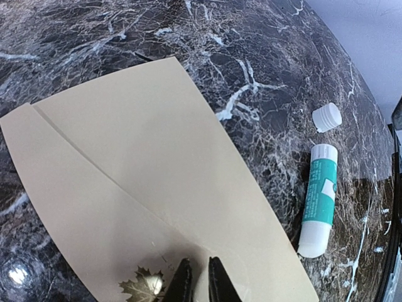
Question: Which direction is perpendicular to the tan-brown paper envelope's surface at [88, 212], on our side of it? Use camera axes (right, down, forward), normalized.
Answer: x=0.44, y=-0.28, z=-0.85

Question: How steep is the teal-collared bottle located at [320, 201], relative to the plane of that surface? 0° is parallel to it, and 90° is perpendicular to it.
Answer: 0°

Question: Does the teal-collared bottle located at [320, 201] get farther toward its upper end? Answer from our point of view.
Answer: yes

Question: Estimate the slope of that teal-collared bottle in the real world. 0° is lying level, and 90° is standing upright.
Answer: 1°

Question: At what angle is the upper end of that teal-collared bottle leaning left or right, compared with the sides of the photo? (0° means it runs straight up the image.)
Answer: right by 6°

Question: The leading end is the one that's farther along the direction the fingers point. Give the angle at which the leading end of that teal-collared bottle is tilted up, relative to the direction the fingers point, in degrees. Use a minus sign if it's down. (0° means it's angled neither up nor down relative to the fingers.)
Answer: 40

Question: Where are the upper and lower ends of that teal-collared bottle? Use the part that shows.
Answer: [323, 144] and [311, 258]

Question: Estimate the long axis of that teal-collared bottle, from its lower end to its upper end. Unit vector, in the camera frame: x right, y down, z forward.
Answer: x=0.28, y=-0.86, z=0.43

